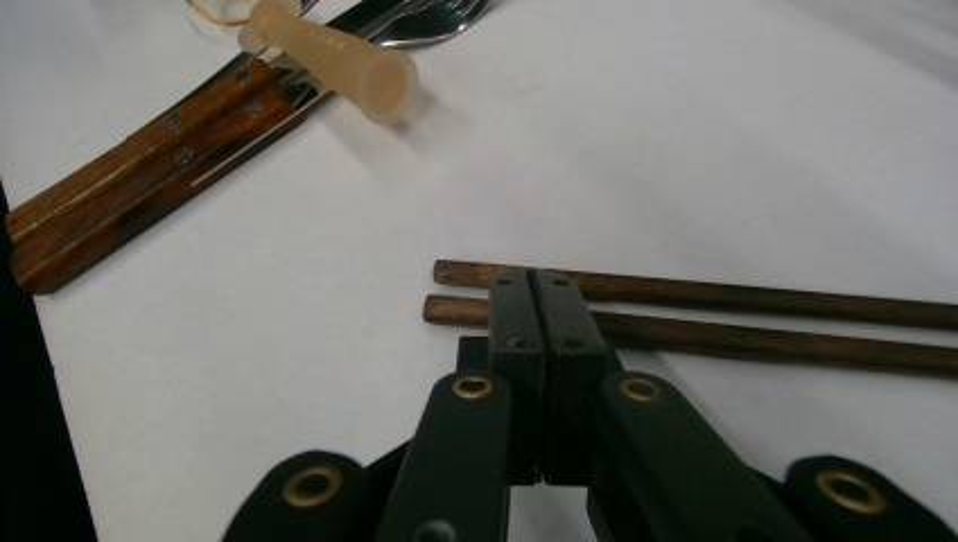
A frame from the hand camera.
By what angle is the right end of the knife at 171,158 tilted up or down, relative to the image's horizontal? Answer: 35° up
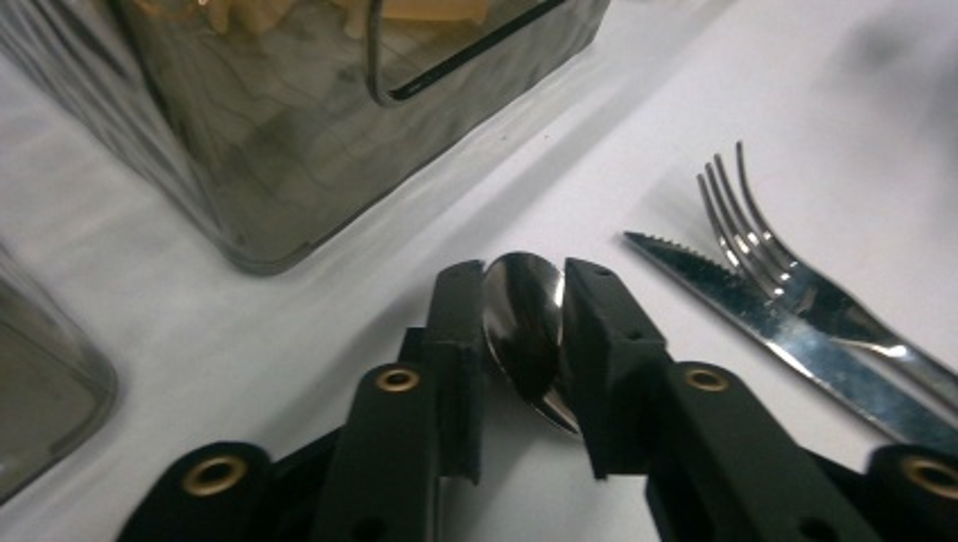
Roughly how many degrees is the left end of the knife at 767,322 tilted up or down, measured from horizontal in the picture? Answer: 35° up
